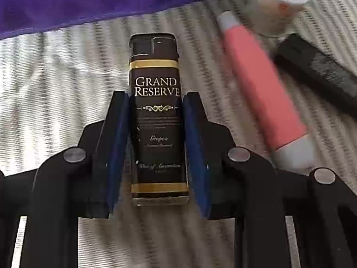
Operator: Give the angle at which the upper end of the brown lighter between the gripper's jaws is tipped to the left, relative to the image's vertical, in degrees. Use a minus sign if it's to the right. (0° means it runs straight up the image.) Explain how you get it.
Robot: Ends: upper x=152, y=33; lower x=161, y=202
Result: 3
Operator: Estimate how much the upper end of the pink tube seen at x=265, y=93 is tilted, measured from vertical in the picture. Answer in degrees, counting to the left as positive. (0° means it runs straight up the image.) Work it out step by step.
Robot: Ends: upper x=223, y=12; lower x=303, y=175
Result: 26
